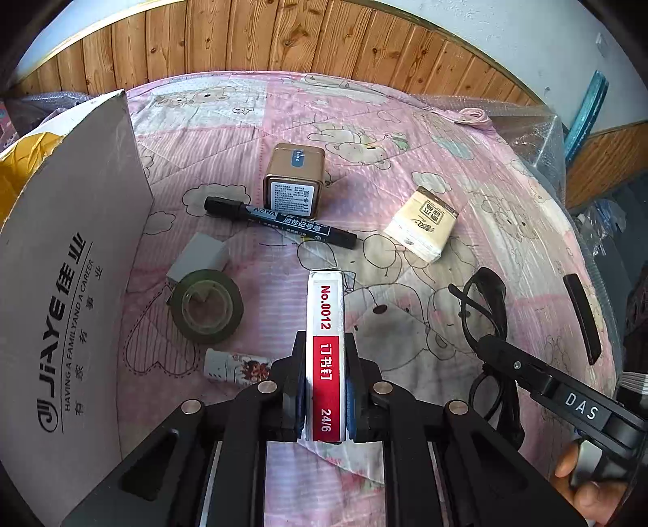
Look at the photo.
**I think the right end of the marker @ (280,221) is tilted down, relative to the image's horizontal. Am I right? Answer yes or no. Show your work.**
Ends: right (355,243); left (205,201)
Result: yes

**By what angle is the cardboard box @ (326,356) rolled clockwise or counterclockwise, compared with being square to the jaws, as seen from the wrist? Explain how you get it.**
Ends: upper (326,269); lower (325,442)
Axis, lower to upper (right, down, forward): x=0.01, y=-0.90, z=0.44
Fingers: x=-0.01, y=-0.22, z=0.98
Result: 1 deg clockwise

